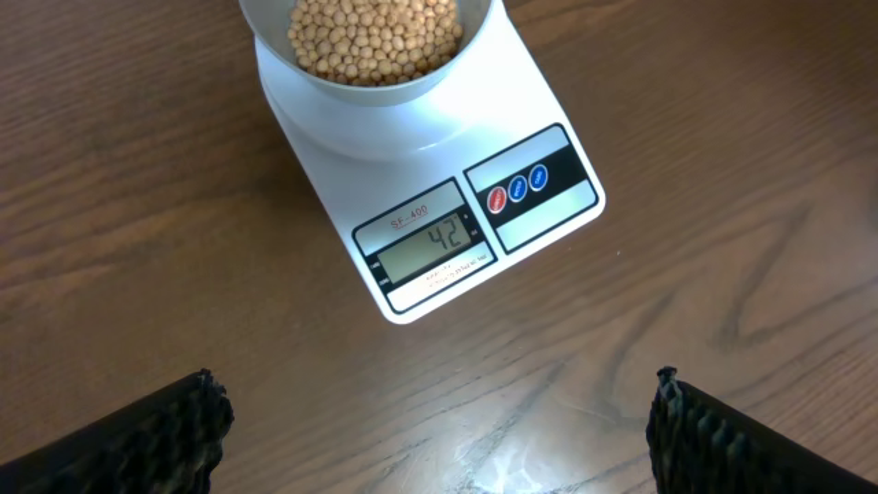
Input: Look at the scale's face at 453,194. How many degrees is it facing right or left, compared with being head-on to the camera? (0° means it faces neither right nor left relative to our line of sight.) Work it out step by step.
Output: Normal (right, down, forward): [0.13, -0.03, -0.99]
Result: right by 9 deg
